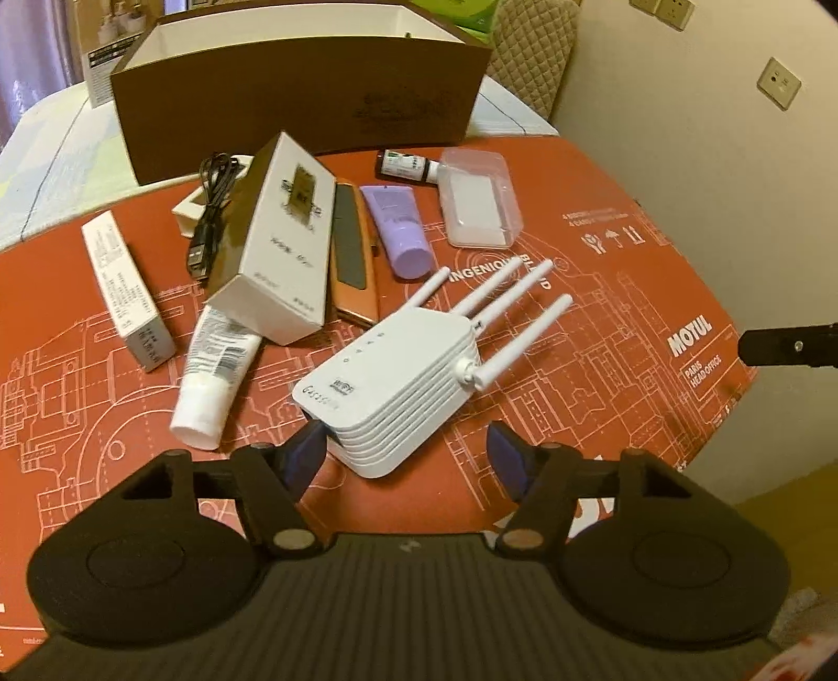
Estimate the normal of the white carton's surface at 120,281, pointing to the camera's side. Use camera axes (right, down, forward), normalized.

x=0.18, y=-0.53, z=-0.83

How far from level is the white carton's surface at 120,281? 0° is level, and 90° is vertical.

1 degree

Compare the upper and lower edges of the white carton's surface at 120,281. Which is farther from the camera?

Upper

